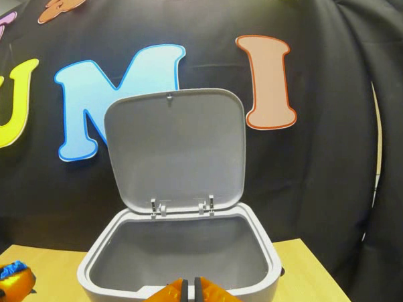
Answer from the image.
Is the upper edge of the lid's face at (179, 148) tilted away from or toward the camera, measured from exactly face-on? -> toward
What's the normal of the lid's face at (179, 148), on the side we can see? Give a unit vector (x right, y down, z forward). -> (0.04, 0.30, -0.95)
